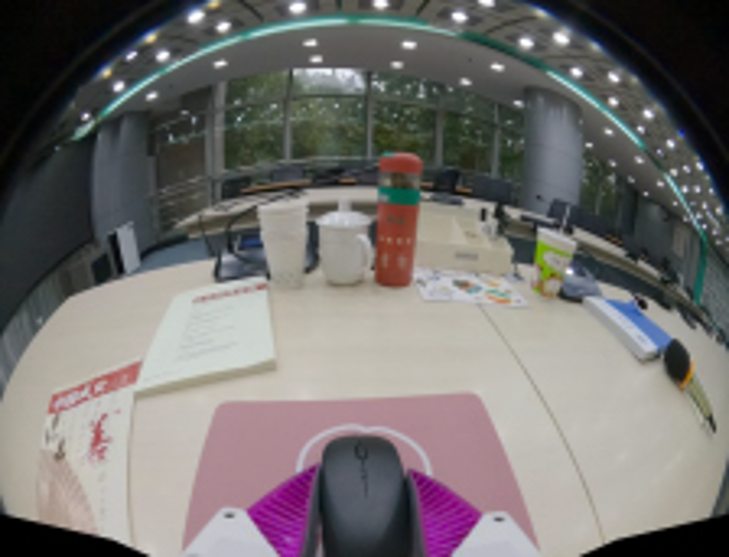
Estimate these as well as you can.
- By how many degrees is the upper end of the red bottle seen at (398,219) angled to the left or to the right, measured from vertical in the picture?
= 3 deg to the right
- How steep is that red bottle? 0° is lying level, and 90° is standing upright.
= 87 deg
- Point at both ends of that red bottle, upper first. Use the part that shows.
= (401,153) and (394,286)
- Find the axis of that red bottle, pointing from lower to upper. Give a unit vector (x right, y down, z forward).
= (0.02, -0.94, -0.33)
